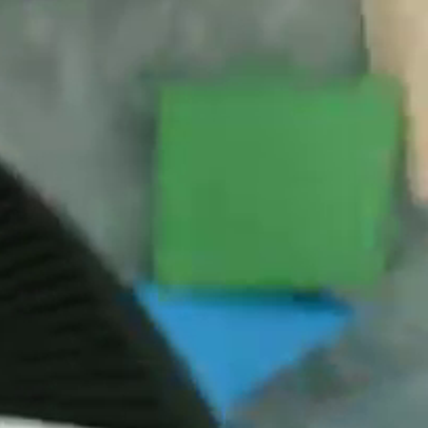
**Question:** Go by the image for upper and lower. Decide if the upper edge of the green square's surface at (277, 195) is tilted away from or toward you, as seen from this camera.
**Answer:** toward

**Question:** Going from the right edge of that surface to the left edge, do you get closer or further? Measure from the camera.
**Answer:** closer

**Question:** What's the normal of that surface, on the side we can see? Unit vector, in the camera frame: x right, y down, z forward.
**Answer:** x=0.29, y=0.33, z=-0.90

